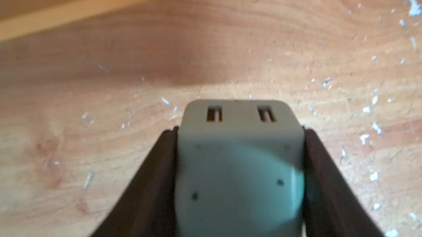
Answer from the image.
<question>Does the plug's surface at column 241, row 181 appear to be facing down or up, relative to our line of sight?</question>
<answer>down</answer>
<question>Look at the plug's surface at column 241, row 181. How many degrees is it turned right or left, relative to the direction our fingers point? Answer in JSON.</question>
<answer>{"direction": "right", "degrees": 4}</answer>
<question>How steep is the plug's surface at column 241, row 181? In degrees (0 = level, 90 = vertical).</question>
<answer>6°</answer>
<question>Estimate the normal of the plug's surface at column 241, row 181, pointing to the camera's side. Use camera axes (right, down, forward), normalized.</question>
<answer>x=-0.02, y=0.31, z=-0.95</answer>
